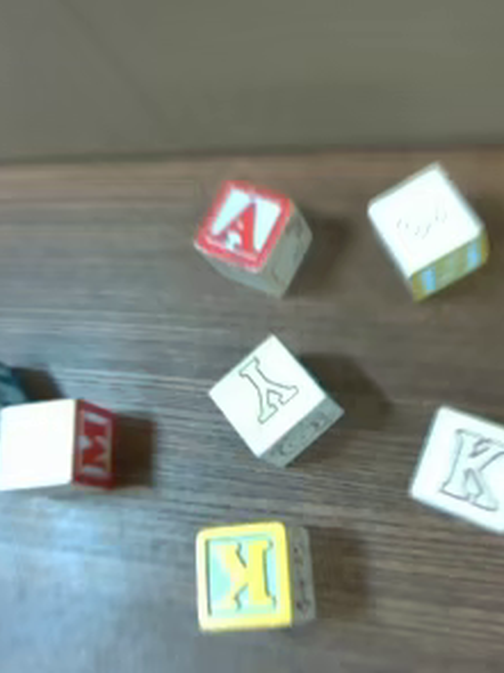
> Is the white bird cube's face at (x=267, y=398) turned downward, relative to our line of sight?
nope
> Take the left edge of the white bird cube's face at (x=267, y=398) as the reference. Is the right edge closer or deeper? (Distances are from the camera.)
closer
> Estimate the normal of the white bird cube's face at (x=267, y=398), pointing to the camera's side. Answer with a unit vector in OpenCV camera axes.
[-0.31, -0.24, -0.92]
